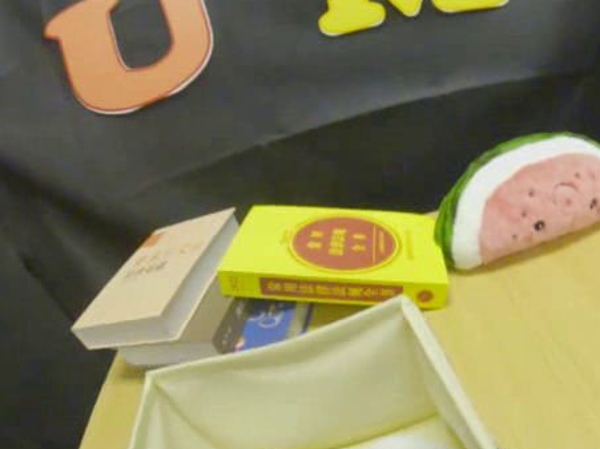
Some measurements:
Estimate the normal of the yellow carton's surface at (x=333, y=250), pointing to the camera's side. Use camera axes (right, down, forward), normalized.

x=-0.03, y=-0.83, z=-0.56

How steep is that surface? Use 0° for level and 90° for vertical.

22 degrees.

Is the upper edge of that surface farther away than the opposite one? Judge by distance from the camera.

Yes.

